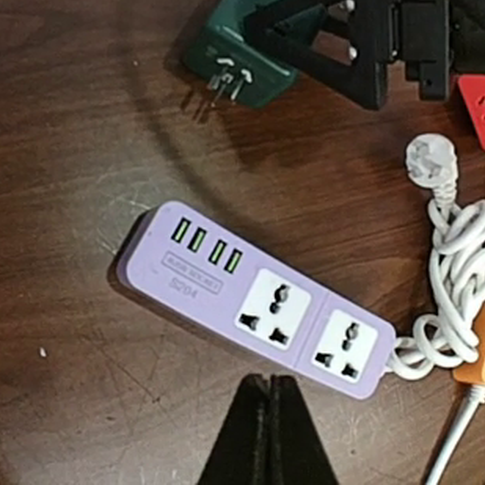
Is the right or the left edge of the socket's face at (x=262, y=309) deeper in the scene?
right

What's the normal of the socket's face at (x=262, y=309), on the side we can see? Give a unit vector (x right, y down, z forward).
(0.35, -0.05, -0.93)

